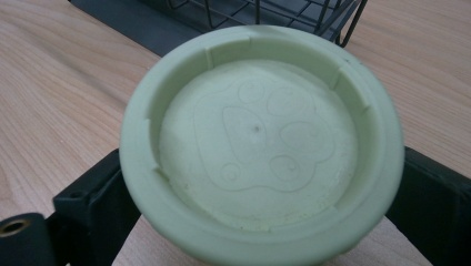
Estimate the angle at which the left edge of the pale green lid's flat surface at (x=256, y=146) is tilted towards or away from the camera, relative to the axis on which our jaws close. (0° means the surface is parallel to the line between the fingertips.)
1 degree away from the camera

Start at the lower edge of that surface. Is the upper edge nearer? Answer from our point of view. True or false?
False

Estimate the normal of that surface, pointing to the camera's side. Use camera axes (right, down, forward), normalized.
[-0.01, -0.45, -0.89]

